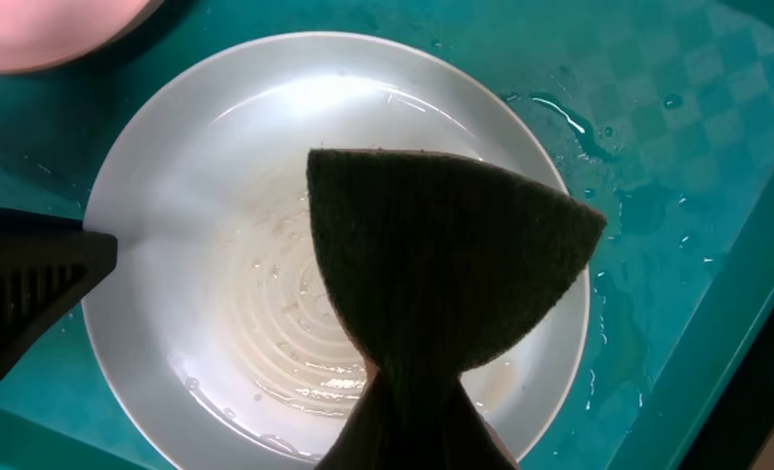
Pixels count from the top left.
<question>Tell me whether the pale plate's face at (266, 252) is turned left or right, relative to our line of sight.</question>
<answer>left</answer>
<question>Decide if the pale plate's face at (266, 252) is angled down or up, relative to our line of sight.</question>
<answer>down</answer>
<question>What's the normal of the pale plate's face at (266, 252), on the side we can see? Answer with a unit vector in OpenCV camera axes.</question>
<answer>[-0.10, 0.16, -0.98]</answer>
